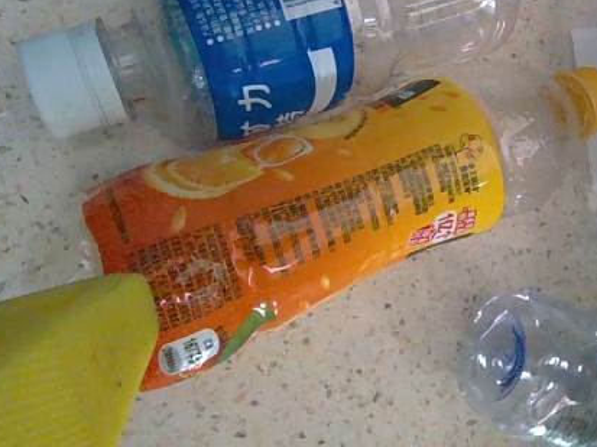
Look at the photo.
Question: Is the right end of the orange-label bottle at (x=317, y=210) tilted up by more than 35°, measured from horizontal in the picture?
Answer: Nope.

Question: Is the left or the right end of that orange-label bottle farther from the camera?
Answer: Right.

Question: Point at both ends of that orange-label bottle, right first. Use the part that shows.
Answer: (x=493, y=130) and (x=112, y=304)

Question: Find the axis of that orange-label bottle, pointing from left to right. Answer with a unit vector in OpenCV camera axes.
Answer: x=0.89, y=-0.39, z=0.24

